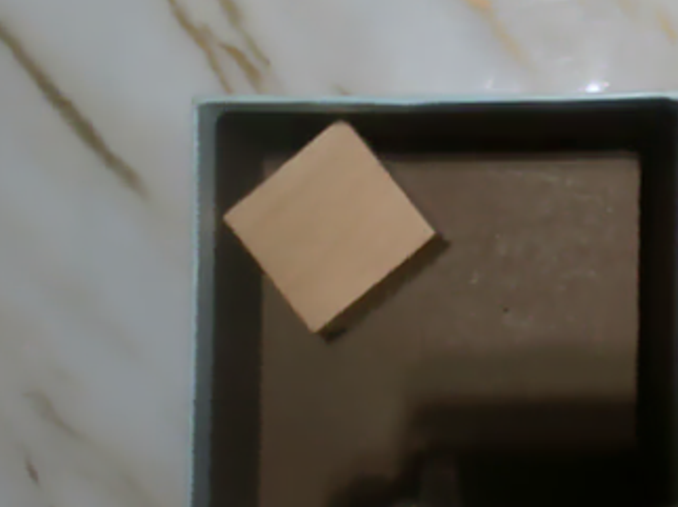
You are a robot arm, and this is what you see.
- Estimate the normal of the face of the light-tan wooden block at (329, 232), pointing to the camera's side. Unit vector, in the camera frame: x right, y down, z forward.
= x=-0.23, y=-0.04, z=-0.97
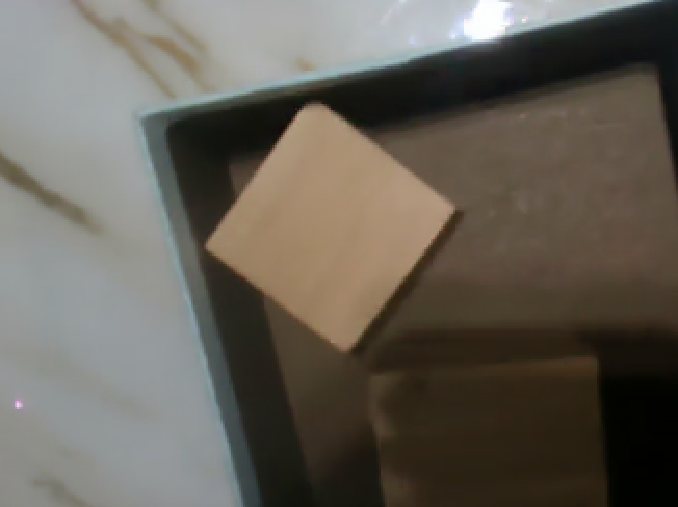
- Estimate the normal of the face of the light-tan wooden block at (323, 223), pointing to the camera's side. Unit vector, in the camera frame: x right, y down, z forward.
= x=-0.18, y=0.03, z=-0.98
